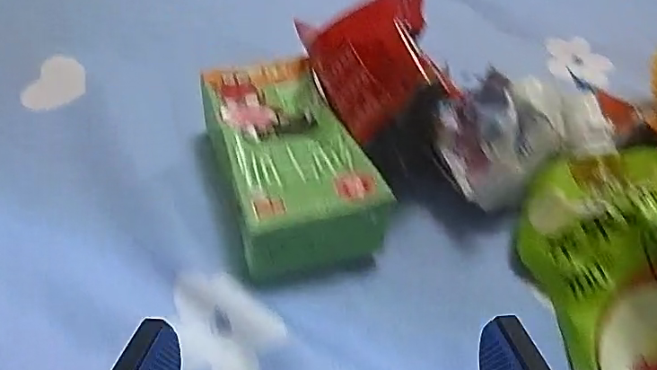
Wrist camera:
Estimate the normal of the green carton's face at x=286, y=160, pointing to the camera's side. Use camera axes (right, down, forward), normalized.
[0.02, -0.66, -0.75]
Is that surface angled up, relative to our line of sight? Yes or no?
Yes.
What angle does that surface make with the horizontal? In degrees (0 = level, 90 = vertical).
3°.
